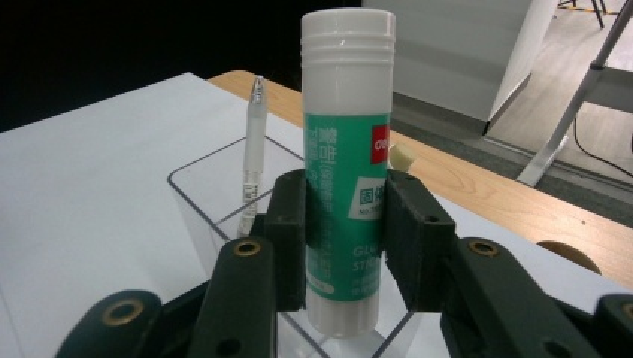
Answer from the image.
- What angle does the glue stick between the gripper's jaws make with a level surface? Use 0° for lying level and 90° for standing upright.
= 64 deg
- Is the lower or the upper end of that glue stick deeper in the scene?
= the lower end
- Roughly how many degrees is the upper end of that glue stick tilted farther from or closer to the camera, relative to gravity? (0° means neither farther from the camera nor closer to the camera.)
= 26 deg farther from the camera
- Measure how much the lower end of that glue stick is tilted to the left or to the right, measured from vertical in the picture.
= 1 deg to the left
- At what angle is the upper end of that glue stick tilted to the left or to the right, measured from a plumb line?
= 4 deg to the left
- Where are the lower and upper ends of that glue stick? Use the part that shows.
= (343, 336) and (348, 8)
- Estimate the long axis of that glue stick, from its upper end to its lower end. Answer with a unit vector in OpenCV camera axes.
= x=0.01, y=0.97, z=0.25
